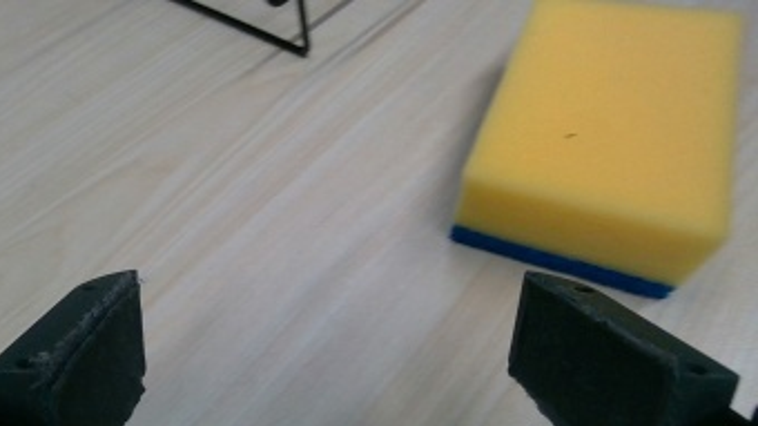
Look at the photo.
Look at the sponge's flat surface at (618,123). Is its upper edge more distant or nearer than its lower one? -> more distant
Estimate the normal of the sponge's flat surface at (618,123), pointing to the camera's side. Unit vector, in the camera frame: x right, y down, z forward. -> (0.02, -0.63, -0.77)
